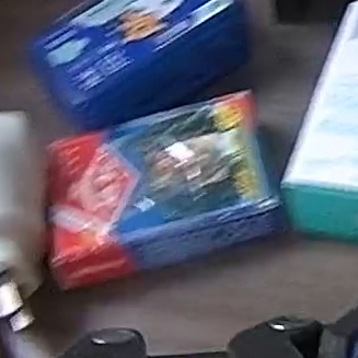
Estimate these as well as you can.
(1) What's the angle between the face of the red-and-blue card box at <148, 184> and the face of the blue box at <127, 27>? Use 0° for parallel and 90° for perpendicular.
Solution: 0°
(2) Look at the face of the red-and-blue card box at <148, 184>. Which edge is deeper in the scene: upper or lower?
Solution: upper
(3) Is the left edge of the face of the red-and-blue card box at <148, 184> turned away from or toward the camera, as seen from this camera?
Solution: away
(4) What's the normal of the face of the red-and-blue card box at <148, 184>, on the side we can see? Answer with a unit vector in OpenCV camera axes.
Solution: [-0.22, -0.62, -0.75]
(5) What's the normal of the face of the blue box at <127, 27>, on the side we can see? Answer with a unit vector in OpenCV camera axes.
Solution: [-0.23, -0.62, -0.76]
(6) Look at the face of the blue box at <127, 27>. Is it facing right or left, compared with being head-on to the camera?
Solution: left
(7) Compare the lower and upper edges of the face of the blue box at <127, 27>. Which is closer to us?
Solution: lower
